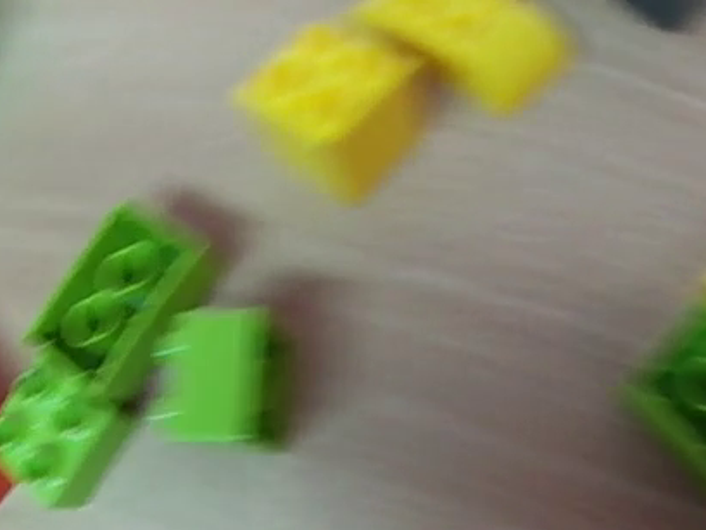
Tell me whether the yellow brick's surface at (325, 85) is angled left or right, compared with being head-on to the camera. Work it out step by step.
Normal (right, down, forward): [-0.18, -0.33, -0.92]
Result: left
